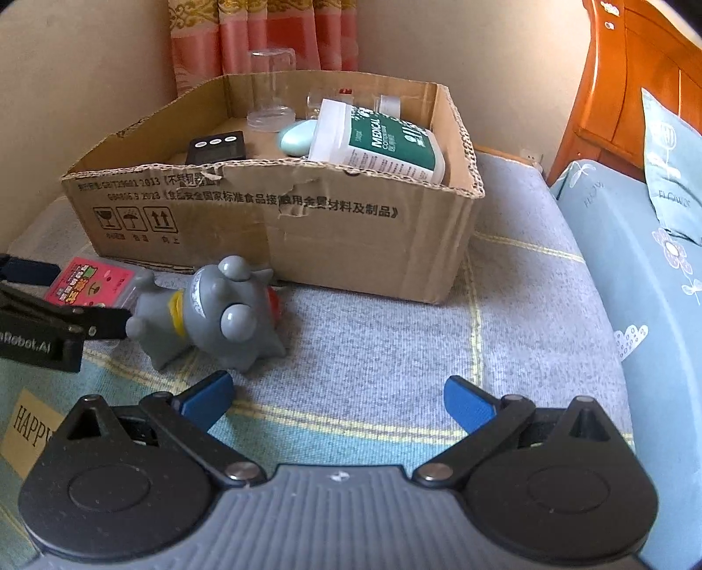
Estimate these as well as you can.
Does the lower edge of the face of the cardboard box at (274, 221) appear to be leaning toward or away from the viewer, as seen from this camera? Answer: Away.
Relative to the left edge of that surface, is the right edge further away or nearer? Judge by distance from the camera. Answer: Nearer.
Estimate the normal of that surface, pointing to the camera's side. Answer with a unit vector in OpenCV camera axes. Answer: (-0.15, 0.73, -0.66)
